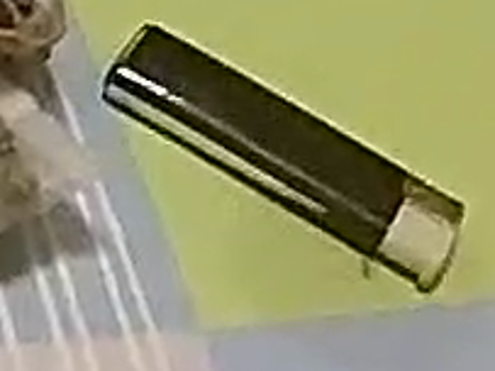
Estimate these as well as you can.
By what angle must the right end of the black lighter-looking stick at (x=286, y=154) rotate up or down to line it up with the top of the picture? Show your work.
Ends: right (x=454, y=257); left (x=116, y=52)
Result: turn it up by 31 degrees
